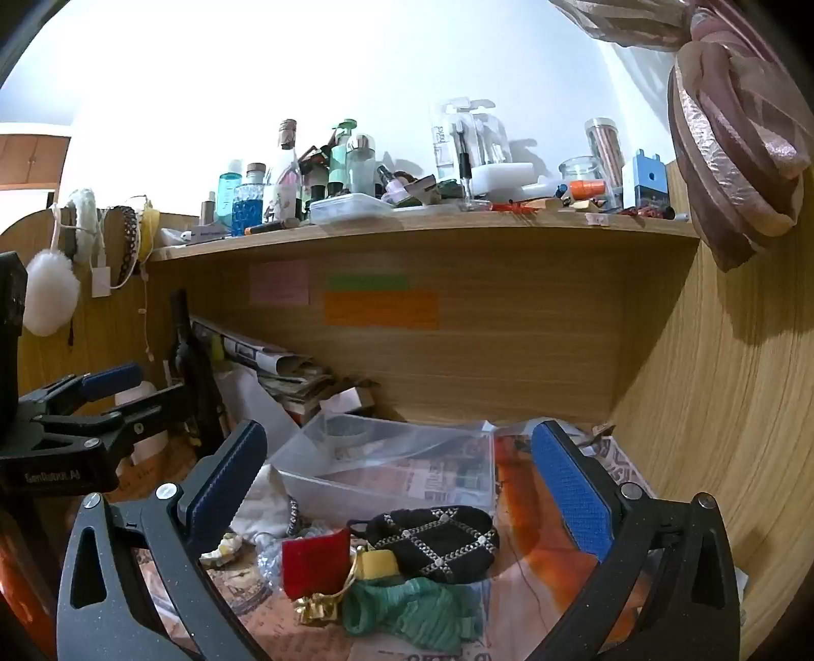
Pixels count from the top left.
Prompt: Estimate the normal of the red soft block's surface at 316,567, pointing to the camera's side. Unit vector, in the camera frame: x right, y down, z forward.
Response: x=-0.38, y=-0.83, z=-0.41

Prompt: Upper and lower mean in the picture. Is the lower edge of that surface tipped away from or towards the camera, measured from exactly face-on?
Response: Towards the camera

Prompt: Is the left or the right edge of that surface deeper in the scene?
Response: The left edge

